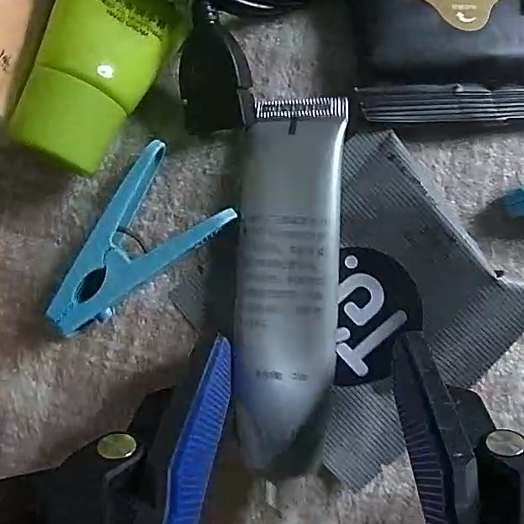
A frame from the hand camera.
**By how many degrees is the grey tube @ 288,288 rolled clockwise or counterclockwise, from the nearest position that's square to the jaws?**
Clockwise by 3 deg

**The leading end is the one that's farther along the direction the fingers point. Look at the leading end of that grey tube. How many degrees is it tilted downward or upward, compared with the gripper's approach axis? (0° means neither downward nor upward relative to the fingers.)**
Upward by 67 deg

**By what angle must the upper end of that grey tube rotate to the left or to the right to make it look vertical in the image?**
Turn it to the left by 3 deg

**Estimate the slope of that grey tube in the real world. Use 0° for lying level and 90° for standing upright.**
3 deg

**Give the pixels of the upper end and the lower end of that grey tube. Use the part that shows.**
300,95 and 278,480

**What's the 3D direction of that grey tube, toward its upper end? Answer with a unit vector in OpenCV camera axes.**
(0.07, -1.00, 0.02)

